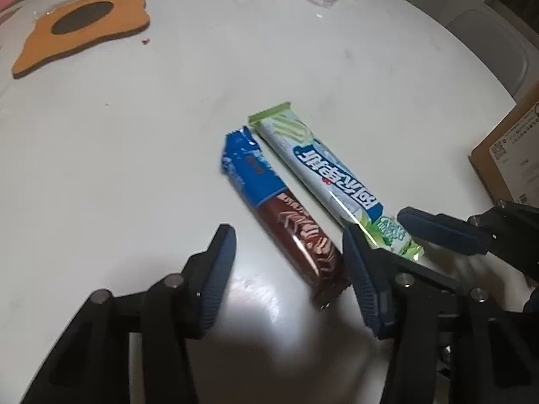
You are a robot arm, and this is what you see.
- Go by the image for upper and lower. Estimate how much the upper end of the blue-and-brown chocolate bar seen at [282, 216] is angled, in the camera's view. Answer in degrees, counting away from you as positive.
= 14
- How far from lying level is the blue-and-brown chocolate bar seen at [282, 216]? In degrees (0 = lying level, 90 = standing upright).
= 0 degrees
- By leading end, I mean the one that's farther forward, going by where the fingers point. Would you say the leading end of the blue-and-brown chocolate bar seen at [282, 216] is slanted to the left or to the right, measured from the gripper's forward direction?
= Left
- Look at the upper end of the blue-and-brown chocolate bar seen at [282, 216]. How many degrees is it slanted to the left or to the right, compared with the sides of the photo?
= Left by 37 degrees
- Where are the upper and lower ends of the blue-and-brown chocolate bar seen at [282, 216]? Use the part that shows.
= [225, 135] and [343, 294]
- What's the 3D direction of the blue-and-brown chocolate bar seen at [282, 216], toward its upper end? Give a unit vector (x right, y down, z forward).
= [-0.56, -0.78, 0.29]
